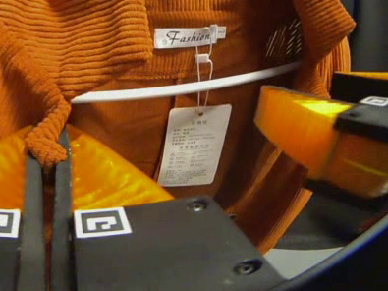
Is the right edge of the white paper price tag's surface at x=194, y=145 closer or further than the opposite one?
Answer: Further
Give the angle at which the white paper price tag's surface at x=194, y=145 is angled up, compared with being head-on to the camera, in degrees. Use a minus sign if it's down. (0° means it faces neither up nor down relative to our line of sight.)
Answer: -25
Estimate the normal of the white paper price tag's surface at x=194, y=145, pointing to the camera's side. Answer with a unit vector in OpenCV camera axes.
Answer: [0.22, 0.41, -0.89]
